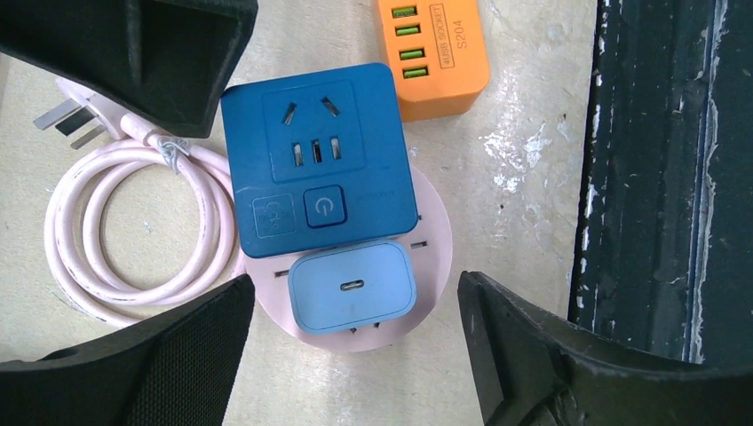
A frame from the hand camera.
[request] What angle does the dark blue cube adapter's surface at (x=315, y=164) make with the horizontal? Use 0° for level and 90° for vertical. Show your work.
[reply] Normal (right, down, forward): [0.02, -0.06, -1.00]
Up: [-0.01, -0.07, -1.00]
Result: 1°
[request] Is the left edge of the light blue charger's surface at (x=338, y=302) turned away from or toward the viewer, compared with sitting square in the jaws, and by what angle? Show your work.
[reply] Normal (right, down, forward): [0.04, -0.13, -0.99]
Line between the fingertips: [1.00, 0.01, 0.00]
Result: 2° toward
